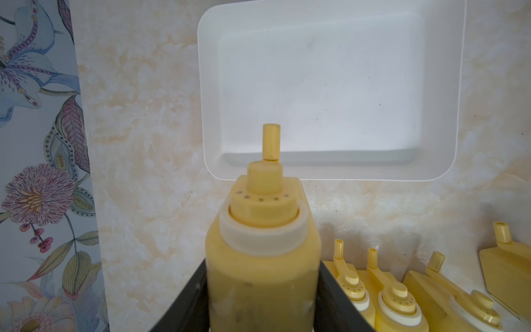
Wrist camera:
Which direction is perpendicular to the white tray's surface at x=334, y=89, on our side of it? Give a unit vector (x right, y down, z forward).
(-0.14, 0.12, -0.98)
